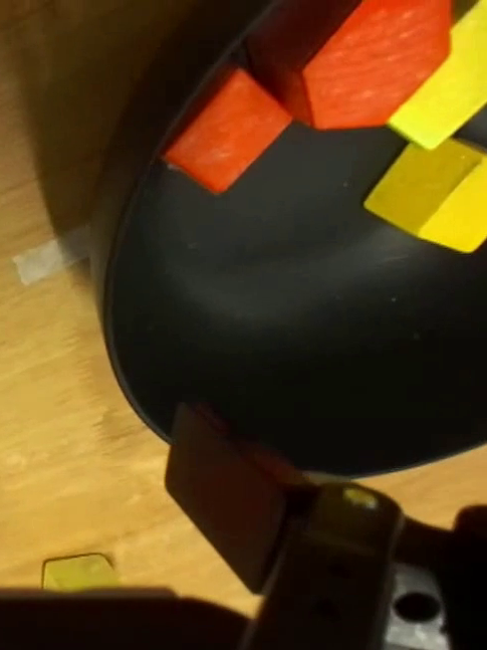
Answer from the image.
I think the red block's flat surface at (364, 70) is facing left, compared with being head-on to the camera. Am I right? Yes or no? No.
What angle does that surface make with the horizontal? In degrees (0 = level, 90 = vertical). 7°.
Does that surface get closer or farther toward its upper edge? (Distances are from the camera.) Closer.
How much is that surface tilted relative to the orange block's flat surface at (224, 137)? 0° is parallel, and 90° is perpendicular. 3°.
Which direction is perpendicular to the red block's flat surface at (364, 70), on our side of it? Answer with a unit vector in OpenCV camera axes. (0.39, 0.66, -0.64)
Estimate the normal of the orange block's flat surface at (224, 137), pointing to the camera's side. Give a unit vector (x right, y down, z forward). (0.43, 0.67, -0.61)
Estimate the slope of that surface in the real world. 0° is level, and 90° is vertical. 8°.
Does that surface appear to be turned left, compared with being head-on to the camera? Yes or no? No.
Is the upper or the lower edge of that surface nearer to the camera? Upper.
